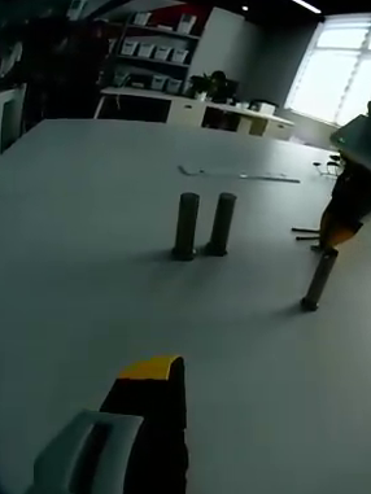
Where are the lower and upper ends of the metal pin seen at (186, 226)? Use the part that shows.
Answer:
(183, 260) and (191, 192)
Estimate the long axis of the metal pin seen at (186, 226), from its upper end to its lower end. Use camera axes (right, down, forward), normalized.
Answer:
[-0.09, 0.86, 0.51]
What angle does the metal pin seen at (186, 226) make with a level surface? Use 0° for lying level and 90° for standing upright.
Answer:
89 degrees.
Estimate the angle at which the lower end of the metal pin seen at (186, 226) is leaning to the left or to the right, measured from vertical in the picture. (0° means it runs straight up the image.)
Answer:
7 degrees left.
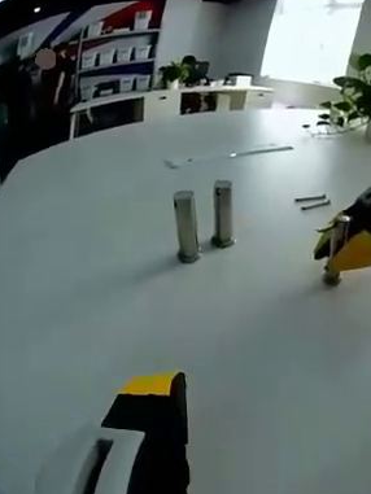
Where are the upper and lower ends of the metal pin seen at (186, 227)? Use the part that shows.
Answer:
(184, 191) and (190, 262)
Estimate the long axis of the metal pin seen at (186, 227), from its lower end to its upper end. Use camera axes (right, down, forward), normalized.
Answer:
[-0.11, -0.83, -0.55]
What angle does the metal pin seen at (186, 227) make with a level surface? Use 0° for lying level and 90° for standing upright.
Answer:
88 degrees.
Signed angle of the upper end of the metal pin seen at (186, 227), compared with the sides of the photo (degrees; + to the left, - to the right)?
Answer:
5
